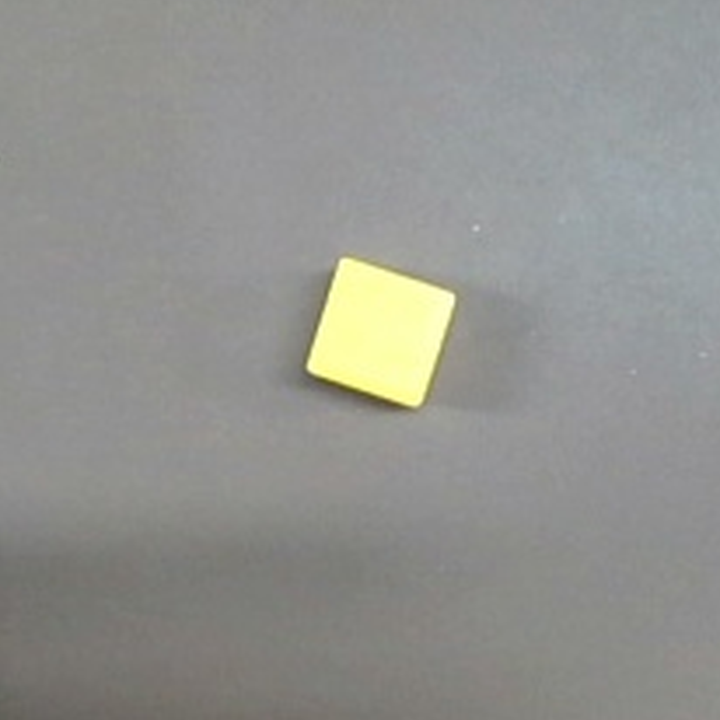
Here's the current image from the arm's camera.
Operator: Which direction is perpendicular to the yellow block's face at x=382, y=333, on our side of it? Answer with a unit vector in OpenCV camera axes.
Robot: x=-0.14, y=-0.02, z=-0.99
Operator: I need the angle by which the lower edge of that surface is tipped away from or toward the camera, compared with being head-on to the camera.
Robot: Toward by 2°.
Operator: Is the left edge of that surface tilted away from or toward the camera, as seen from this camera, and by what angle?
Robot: Away by 7°.
